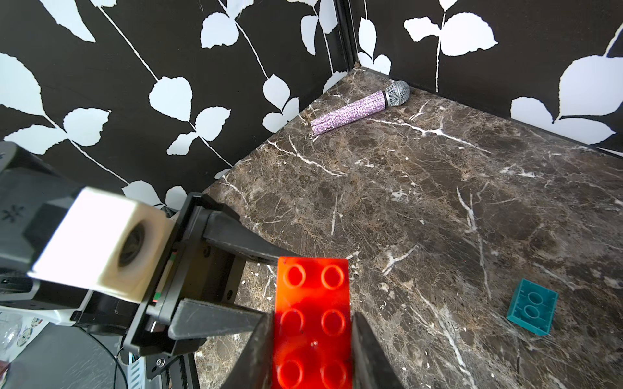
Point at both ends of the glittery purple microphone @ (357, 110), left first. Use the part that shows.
(312, 130) and (409, 88)
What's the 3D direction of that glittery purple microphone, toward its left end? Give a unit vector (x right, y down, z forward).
[-0.92, 0.29, 0.28]
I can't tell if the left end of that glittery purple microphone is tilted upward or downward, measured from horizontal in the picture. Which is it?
Downward.
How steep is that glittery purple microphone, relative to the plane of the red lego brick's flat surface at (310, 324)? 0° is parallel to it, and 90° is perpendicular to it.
22°.
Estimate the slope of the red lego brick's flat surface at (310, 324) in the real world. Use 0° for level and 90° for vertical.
21°.
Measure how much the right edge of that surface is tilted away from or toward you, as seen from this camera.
0°.
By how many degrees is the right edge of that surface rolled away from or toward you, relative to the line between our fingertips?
1° toward me.
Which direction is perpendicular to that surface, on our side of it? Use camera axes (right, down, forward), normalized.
[0.00, -0.44, -0.90]
